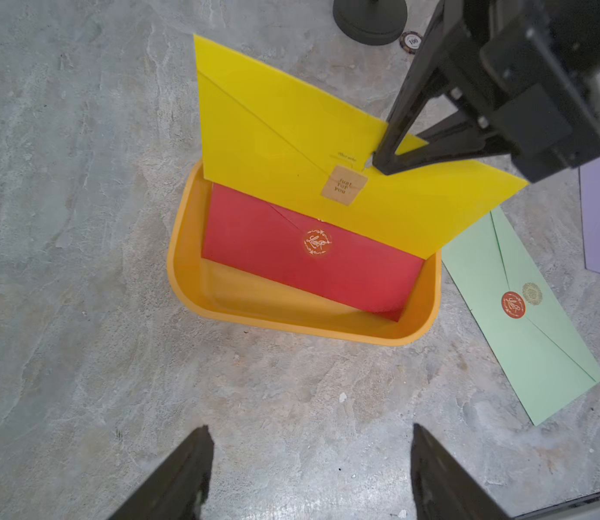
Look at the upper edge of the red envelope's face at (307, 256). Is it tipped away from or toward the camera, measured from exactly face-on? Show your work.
Normal (right, down, forward): (-0.08, 0.39, -0.92)
Result: toward
